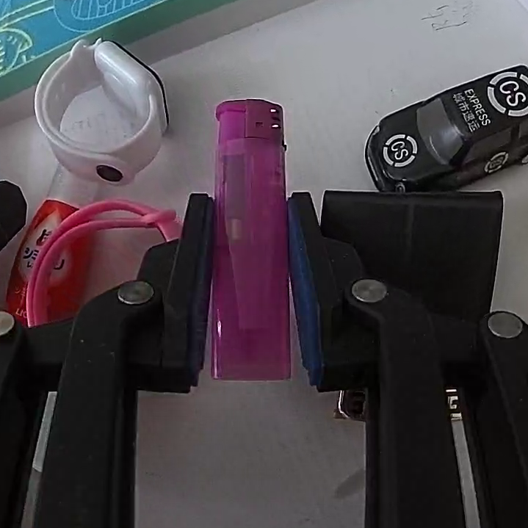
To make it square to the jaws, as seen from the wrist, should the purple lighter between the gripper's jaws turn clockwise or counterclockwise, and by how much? 0°
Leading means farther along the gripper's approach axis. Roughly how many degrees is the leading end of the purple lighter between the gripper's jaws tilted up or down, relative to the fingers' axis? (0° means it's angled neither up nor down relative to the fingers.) 47° up
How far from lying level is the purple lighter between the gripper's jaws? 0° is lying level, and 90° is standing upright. 4°
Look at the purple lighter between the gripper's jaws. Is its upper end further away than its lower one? Yep
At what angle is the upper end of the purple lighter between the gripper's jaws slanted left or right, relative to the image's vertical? 0°
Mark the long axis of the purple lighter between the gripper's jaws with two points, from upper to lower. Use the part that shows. (249, 100) and (249, 380)
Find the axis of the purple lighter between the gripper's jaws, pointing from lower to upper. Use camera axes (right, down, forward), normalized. x=-0.01, y=-0.99, z=0.12
